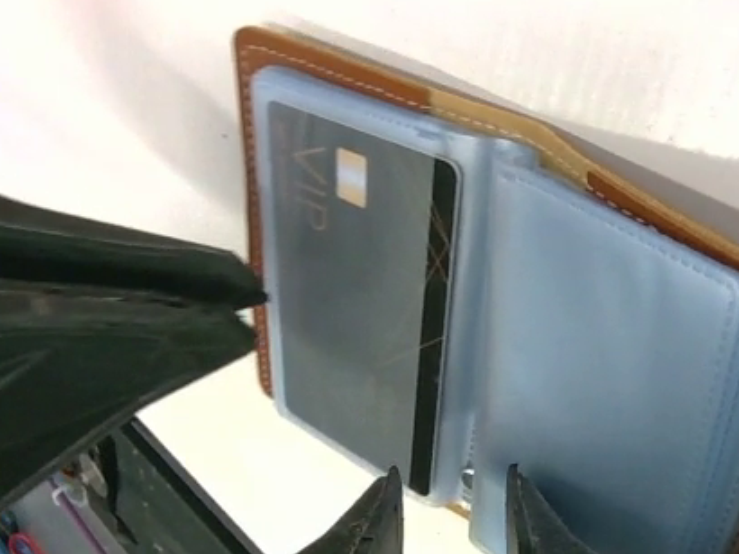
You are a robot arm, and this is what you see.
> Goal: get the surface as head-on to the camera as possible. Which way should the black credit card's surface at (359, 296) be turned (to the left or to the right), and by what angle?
turn it 50 degrees right
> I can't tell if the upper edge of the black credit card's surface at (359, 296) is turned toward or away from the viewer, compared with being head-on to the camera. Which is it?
toward
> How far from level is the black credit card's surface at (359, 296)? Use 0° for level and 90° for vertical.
3 degrees
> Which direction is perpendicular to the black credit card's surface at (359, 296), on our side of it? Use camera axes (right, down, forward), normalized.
(-0.72, 0.28, -0.63)
